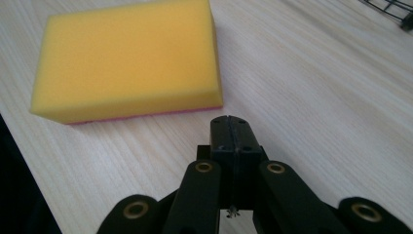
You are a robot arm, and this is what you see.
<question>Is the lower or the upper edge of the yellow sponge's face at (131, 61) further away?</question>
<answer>Upper.</answer>
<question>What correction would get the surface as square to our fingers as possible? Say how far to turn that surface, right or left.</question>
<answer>Turn it 7° right.</answer>
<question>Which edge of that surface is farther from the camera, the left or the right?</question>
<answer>Left.</answer>
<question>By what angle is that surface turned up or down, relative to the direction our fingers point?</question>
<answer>34° up.</answer>
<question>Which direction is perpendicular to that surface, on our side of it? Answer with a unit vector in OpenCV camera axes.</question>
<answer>(-0.10, -0.29, -0.95)</answer>
